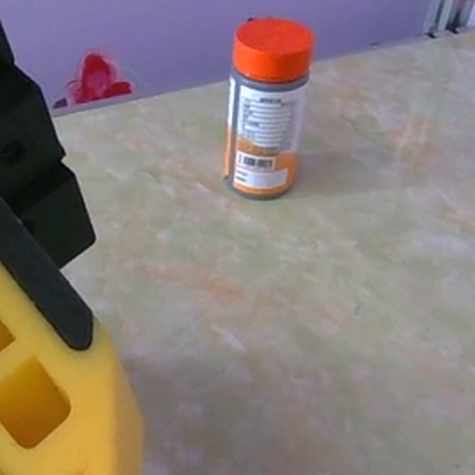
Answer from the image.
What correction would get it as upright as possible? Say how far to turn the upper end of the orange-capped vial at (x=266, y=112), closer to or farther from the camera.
Turn it closer to the camera by 1°.
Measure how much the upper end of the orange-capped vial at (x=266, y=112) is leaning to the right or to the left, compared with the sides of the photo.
To the right by 6°.
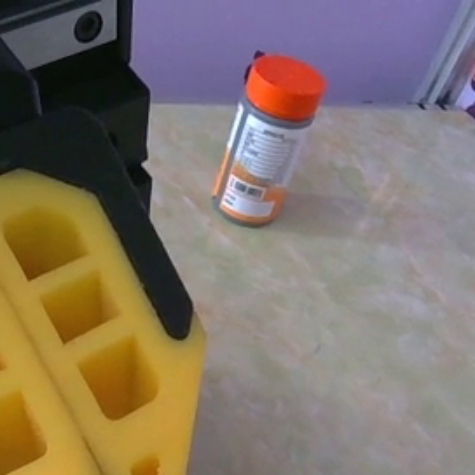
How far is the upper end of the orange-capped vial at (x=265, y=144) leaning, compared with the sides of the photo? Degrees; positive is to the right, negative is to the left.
17
